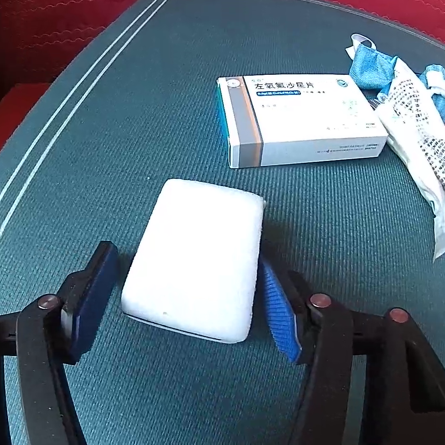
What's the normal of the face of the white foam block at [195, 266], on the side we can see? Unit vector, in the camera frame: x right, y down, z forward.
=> (0.11, -0.46, -0.88)
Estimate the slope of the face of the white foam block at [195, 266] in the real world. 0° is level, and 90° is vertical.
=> 2 degrees
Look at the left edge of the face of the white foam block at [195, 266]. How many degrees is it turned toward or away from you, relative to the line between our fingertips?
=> 1 degree away from me
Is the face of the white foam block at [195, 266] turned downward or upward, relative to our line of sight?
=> Upward
